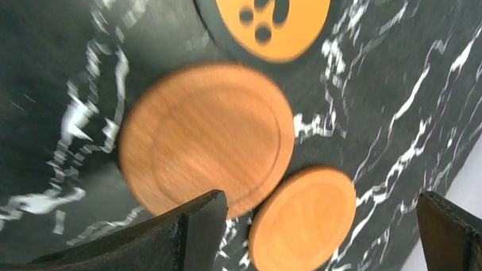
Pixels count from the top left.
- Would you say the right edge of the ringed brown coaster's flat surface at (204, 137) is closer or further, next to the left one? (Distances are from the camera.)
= further
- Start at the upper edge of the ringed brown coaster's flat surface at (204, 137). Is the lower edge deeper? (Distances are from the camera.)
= yes
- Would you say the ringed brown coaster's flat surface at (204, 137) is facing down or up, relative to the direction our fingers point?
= up
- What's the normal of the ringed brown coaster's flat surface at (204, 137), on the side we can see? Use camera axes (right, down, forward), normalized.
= x=0.40, y=0.34, z=-0.85
